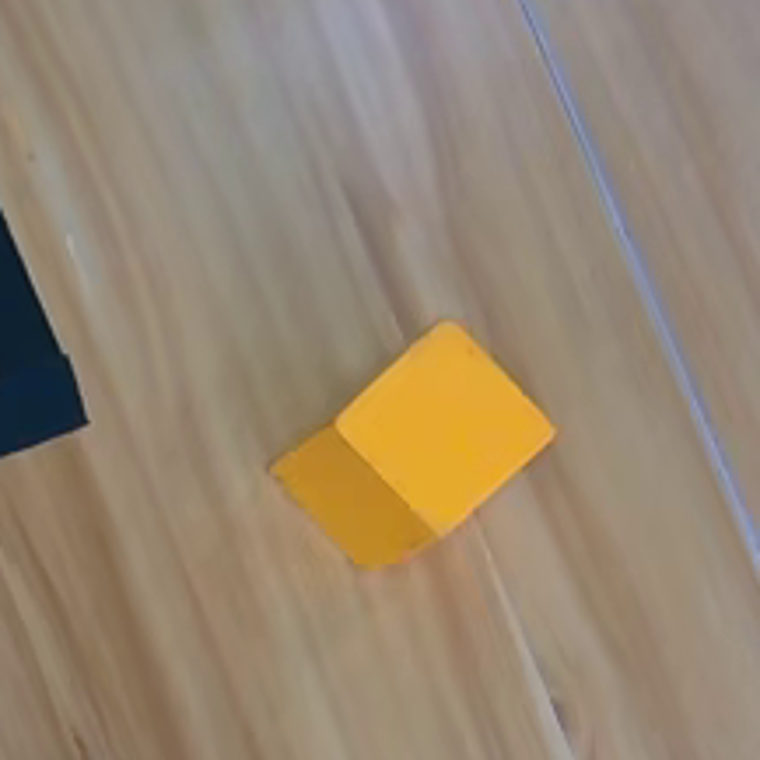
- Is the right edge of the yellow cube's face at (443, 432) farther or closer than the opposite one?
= Farther
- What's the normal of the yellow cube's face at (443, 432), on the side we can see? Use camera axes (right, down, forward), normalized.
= (0.40, -0.31, -0.86)
